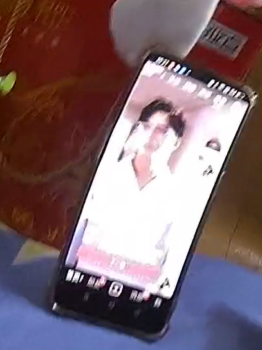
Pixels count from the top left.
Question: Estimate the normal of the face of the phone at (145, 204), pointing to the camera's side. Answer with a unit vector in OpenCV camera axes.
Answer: (0.10, -0.03, -0.99)

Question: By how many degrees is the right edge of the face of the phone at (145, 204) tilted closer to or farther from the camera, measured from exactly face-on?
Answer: farther by 7°

